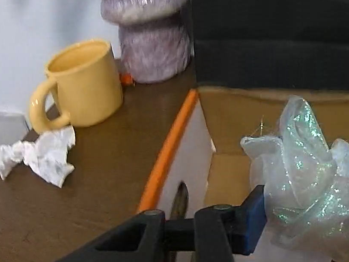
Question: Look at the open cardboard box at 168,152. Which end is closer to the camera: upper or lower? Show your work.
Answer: Ends: upper 196,89; lower 144,216
Axis, lower to upper (right, down, forward): x=0.29, y=-0.62, z=0.73
Result: Lower.

